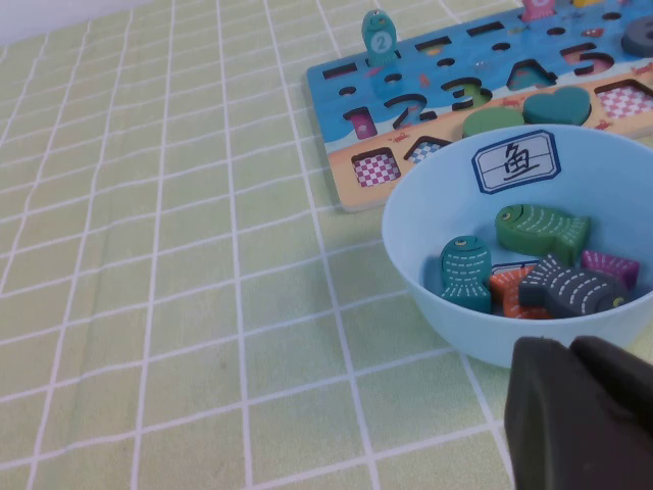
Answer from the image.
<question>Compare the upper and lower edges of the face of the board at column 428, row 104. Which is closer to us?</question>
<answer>Lower.</answer>
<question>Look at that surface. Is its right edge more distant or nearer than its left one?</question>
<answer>Nearer.</answer>
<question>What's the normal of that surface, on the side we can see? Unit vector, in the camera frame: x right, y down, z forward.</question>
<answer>x=-0.18, y=-0.73, z=-0.65</answer>
